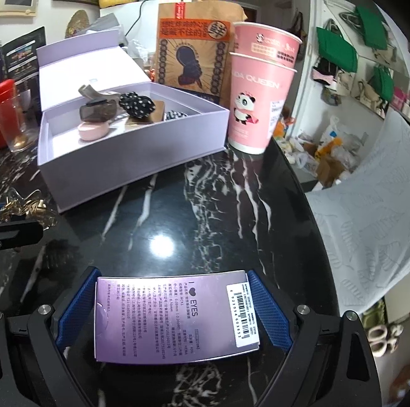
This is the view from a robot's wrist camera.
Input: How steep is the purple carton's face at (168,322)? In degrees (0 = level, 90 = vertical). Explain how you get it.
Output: Normal (right, down, forward): [0.16, -0.64, -0.75]
Up: [0.13, -0.68, -0.72]
Result: 4°
